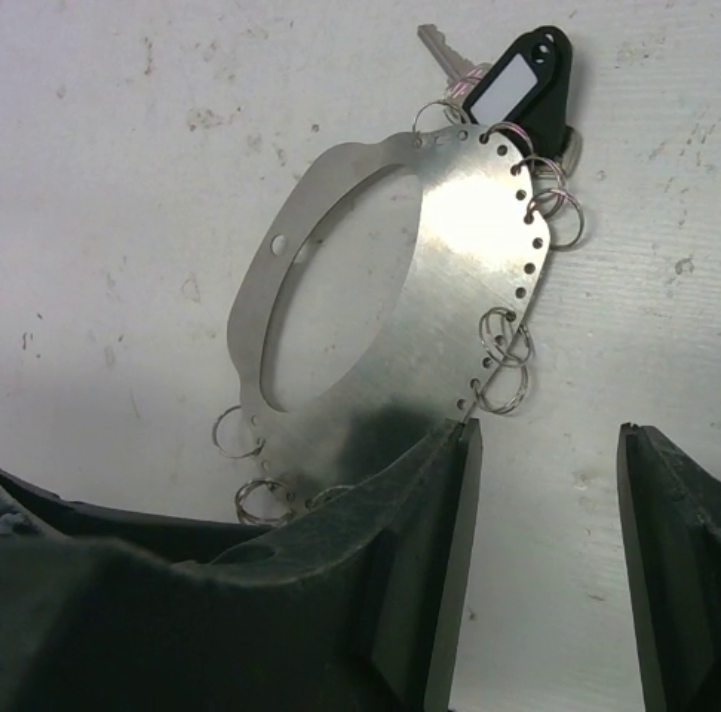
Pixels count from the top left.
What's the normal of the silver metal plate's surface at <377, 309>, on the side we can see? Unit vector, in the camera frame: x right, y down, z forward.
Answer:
[-0.60, -0.05, -0.80]
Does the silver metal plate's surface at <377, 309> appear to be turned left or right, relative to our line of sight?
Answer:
Left
